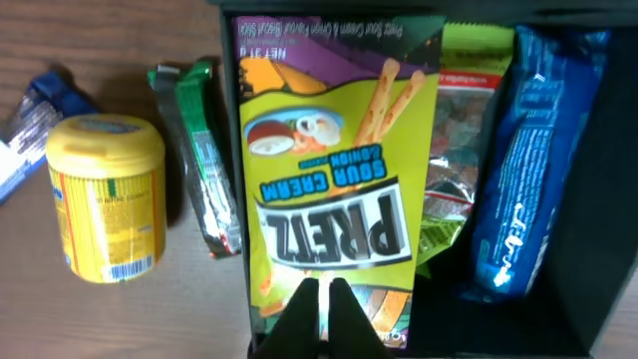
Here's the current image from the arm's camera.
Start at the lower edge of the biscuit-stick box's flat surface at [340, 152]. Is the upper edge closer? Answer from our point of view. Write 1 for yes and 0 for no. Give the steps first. Normal (right, down, forward): (-0.10, 0.32, -0.94)
Result: 1
